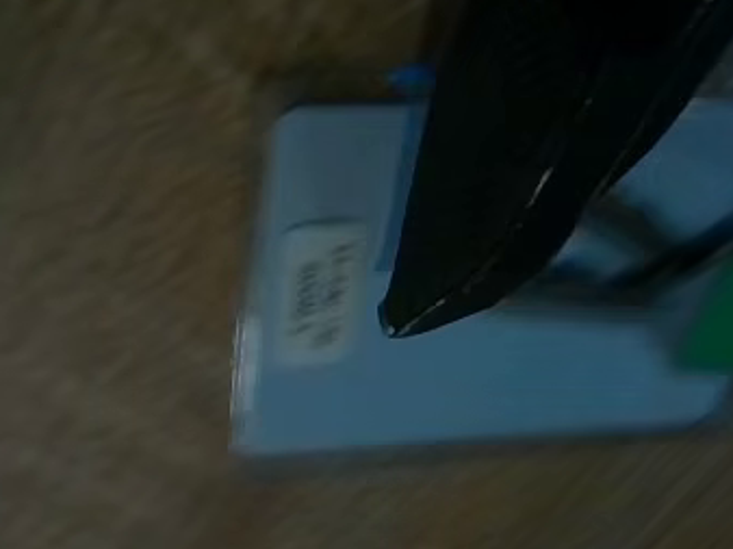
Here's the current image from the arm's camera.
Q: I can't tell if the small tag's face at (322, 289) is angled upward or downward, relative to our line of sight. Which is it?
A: down
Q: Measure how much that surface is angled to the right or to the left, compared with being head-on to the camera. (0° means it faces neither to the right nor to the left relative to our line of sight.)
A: 20 degrees right
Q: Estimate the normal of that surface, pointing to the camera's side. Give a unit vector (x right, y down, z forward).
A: x=0.35, y=0.40, z=-0.85
